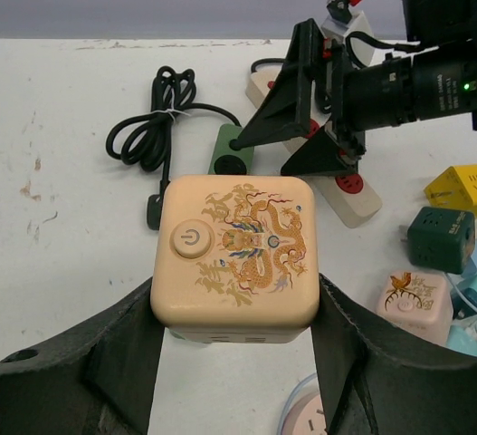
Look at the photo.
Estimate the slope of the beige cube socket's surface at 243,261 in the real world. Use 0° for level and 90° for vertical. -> 17°
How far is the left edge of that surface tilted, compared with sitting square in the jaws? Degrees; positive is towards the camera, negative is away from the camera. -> 1
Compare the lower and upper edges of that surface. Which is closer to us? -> the lower edge
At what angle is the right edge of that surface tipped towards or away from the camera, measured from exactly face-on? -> 1° towards the camera
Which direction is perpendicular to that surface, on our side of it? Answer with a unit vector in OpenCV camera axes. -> (-0.03, -0.32, -0.95)
